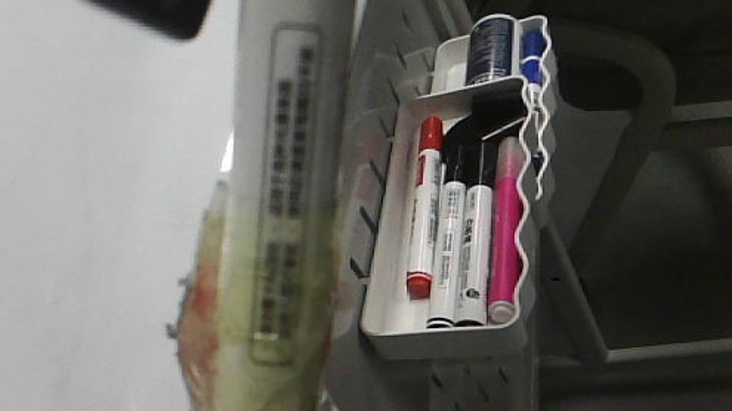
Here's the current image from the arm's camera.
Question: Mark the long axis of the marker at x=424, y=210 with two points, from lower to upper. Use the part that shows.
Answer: x=418, y=299 and x=431, y=117

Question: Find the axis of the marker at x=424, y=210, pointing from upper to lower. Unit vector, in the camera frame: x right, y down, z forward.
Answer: (-0.09, 0.71, -0.70)

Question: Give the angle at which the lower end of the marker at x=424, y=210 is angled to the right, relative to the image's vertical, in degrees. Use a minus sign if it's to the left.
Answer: -4

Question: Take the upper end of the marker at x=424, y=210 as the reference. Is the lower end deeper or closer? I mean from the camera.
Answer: closer

